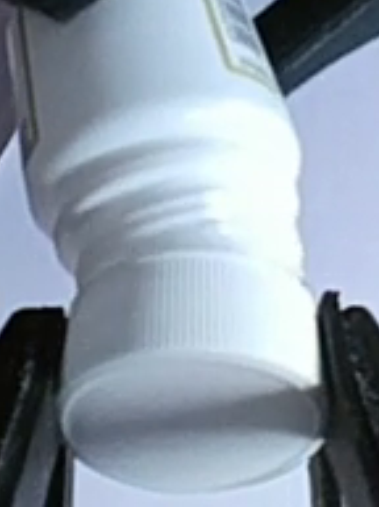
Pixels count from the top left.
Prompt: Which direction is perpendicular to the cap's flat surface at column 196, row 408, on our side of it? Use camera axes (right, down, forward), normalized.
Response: (-0.03, 0.66, -0.75)

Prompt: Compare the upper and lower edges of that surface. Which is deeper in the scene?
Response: The lower edge.

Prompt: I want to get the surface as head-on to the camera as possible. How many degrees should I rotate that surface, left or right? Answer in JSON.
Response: {"turn": "right", "degrees": 2}

